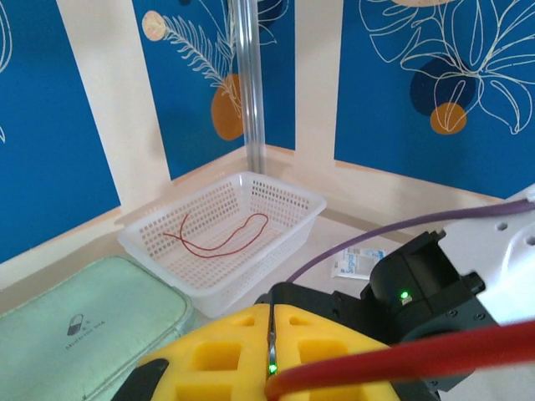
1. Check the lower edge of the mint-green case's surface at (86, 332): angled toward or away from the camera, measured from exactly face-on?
Toward.
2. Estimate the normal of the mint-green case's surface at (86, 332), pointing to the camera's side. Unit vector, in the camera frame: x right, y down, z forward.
(-0.07, -0.86, -0.50)
